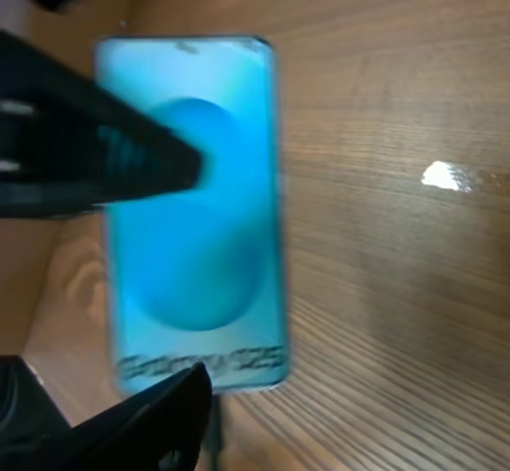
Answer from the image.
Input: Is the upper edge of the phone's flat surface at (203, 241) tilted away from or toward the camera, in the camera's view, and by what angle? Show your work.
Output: Normal (right, down, forward): [-0.25, 0.07, -0.97]
Result: Toward by 5 deg
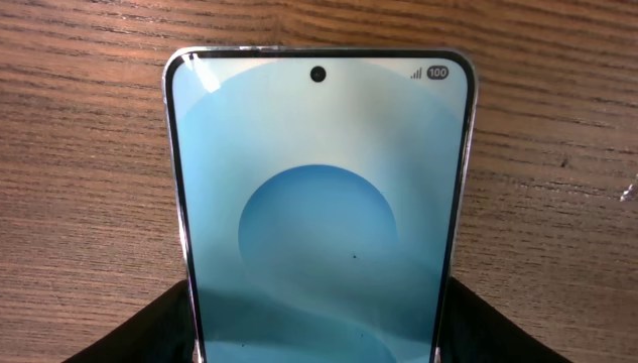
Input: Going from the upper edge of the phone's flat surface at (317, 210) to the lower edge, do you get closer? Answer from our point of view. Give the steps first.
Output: Normal (right, down, forward): [0.03, 0.26, -0.97]
Result: No
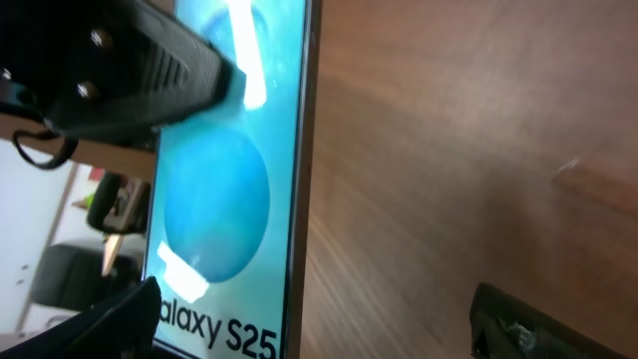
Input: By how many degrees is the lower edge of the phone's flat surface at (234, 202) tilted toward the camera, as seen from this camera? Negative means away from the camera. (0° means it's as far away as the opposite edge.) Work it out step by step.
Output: Normal (right, down, forward): [-0.50, -0.11, -0.86]
Result: 4
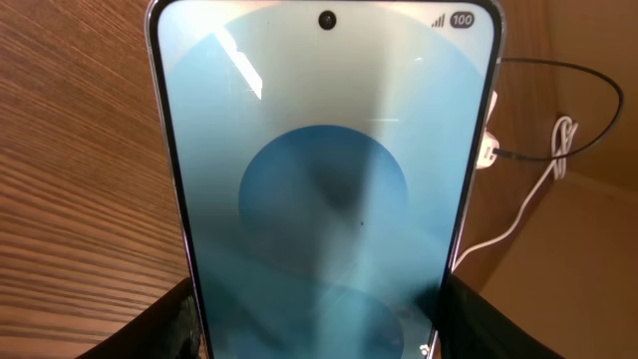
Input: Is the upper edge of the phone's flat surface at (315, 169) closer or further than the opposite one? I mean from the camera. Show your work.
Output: Normal (right, down, forward): [0.02, 0.37, -0.93]
Result: Closer
